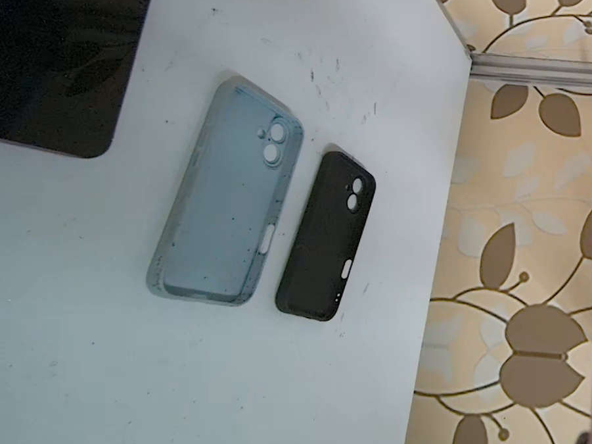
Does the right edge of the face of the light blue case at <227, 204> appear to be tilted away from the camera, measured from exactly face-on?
yep
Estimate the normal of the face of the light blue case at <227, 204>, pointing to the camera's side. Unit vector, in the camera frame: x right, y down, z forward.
x=0.78, y=0.08, z=-0.62
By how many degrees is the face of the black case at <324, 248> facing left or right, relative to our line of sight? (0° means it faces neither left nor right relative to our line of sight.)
right by 54°
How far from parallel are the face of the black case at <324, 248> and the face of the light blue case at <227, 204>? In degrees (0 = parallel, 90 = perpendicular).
0°
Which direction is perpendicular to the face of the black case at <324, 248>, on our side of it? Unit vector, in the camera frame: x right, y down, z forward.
x=0.78, y=0.08, z=-0.62
